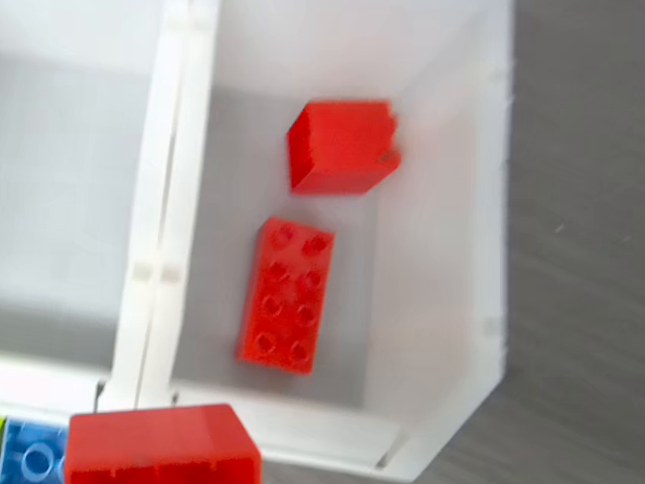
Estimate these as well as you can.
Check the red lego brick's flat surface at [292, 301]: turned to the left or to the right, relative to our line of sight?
right
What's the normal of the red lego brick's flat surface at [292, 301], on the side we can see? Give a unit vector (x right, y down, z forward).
(0.33, -0.23, -0.92)
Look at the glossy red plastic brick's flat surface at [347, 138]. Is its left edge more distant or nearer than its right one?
nearer
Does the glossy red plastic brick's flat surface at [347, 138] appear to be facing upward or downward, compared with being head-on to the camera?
up
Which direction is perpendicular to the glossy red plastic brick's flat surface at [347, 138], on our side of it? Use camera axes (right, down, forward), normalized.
(0.41, -0.22, -0.89)
